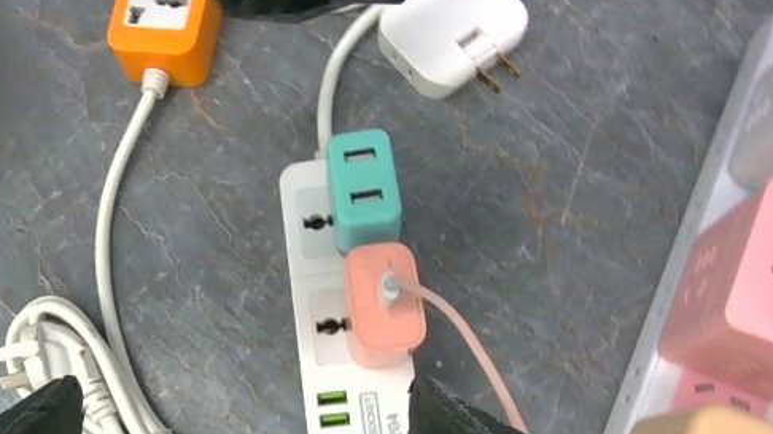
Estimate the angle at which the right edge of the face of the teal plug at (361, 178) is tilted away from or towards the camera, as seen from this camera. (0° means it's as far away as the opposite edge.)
0 degrees

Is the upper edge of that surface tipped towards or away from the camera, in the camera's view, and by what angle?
24 degrees away

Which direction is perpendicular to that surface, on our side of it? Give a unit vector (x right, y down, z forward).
x=0.04, y=-0.35, z=-0.94

